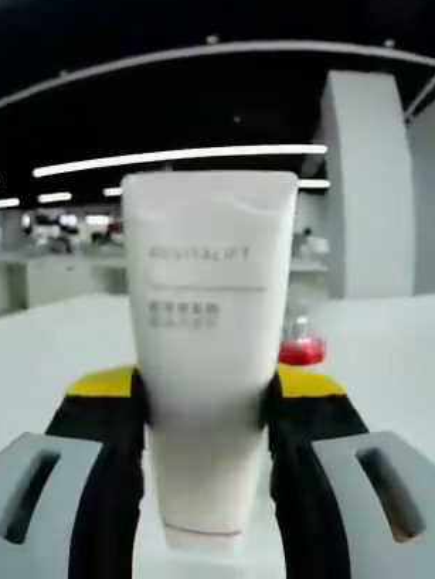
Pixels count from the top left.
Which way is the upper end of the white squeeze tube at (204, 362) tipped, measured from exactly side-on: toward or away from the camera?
toward the camera
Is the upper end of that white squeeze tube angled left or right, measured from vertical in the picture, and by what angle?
left by 2 deg
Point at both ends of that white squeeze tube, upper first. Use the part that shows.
(199, 170) and (210, 547)
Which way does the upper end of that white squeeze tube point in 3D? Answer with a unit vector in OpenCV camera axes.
x=-0.02, y=-0.99, z=-0.17
